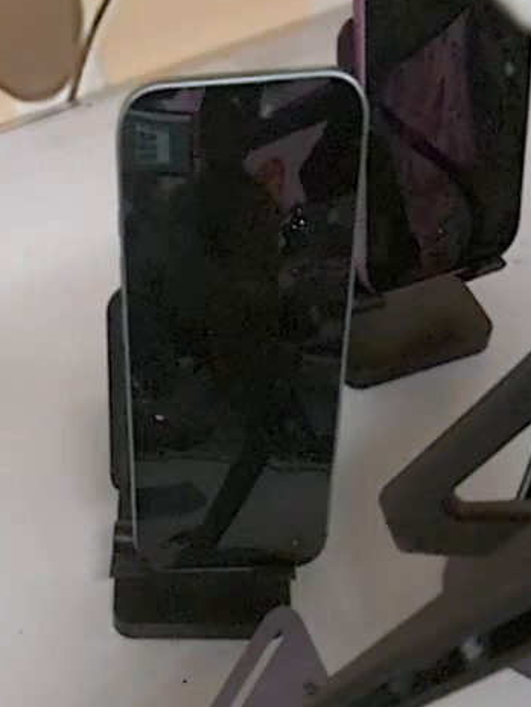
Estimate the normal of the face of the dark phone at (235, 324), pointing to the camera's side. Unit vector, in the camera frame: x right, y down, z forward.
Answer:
(0.06, 0.40, -0.92)
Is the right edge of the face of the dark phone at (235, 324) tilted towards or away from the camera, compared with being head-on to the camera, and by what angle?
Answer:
2 degrees away
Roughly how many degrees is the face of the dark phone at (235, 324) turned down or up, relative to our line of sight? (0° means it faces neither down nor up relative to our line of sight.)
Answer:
22 degrees down
